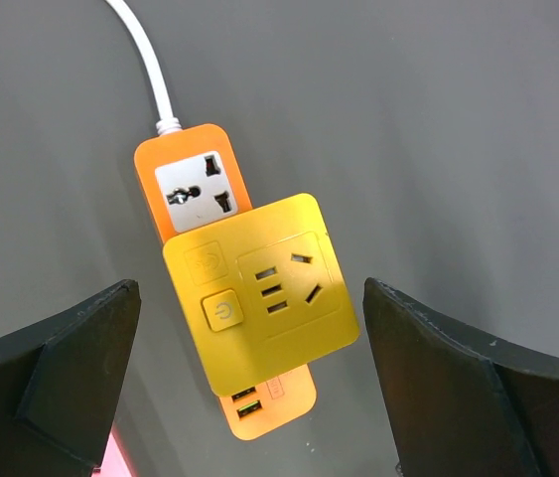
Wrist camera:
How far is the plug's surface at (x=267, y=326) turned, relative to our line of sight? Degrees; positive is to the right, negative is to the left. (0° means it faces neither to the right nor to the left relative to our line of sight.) 15
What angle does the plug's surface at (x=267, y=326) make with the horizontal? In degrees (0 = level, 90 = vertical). 2°
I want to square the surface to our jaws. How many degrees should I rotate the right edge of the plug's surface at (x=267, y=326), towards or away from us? Turn it towards us by 13°
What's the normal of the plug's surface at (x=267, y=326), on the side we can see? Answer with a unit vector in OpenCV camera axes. x=0.29, y=-0.02, z=-0.96
